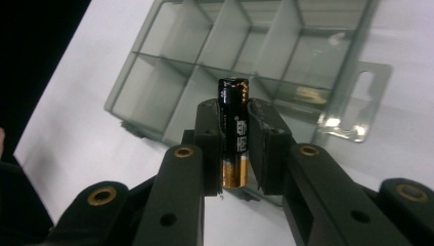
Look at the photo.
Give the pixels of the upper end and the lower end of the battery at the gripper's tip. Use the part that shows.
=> (233, 77) and (236, 187)
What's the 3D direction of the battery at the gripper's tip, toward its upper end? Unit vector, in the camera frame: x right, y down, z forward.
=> (-0.03, -0.99, -0.16)
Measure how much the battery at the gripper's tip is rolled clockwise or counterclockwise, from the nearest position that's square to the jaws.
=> 2° counterclockwise.
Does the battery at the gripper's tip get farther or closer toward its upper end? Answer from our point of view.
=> Closer.
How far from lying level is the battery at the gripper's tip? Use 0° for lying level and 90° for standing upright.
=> 25°.
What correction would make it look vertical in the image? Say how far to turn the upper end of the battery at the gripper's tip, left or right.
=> Turn it 1° right.
